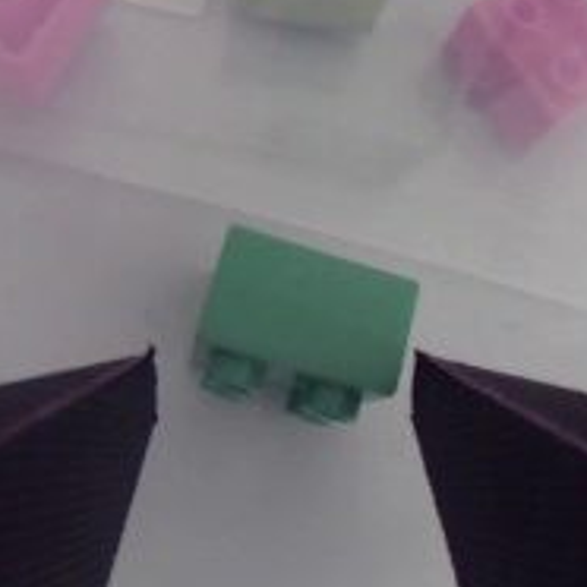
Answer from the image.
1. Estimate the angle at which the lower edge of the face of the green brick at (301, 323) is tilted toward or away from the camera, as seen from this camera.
5° toward
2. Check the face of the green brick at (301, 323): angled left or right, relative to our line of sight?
right
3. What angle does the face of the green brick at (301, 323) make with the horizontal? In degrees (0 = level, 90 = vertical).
5°
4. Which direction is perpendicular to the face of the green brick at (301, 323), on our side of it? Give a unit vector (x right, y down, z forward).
(0.15, -0.13, -0.98)
